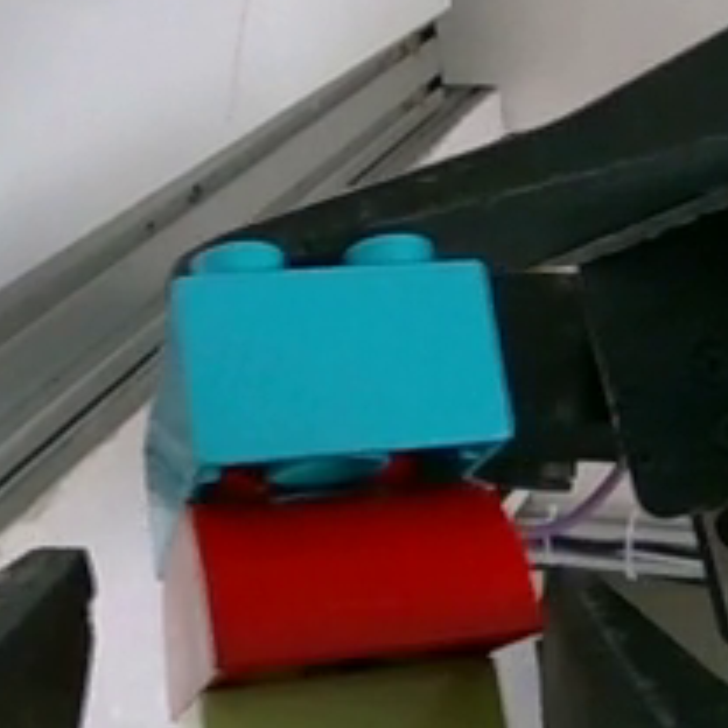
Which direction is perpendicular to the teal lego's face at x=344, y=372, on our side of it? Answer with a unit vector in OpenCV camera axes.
x=0.10, y=-0.28, z=-0.96

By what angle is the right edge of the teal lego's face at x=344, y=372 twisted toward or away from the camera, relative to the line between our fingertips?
Away by 6°

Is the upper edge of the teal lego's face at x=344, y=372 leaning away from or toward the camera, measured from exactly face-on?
Away

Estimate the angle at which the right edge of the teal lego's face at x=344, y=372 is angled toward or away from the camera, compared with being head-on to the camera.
Away by 5°

